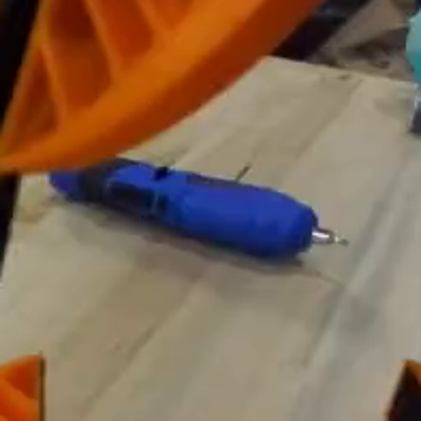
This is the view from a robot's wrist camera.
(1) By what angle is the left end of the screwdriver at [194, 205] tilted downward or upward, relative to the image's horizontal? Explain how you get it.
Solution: Ends: left [51, 169]; right [345, 243]
Result: 14 degrees upward
